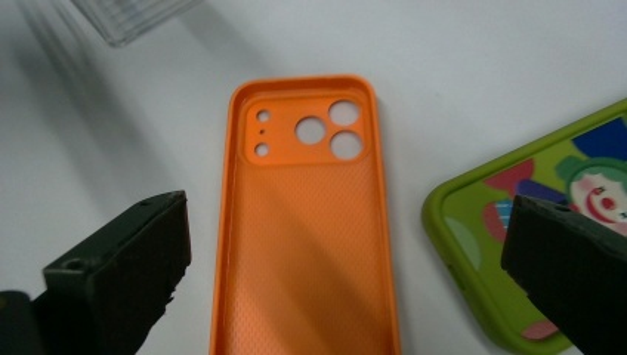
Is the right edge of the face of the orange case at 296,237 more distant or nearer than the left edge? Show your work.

Normal (right, down, forward): [-0.09, -0.36, -0.93]
Result: Nearer

